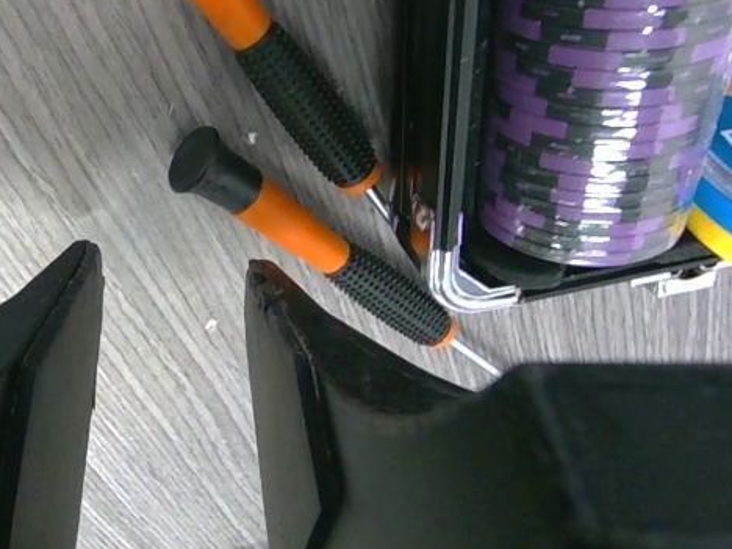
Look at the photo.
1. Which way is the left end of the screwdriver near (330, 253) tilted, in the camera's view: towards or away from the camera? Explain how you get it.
Ends: left (178, 146); right (500, 374)
Axis, right to left (right, down, forward): (-0.60, -0.44, -0.67)
Result: Towards
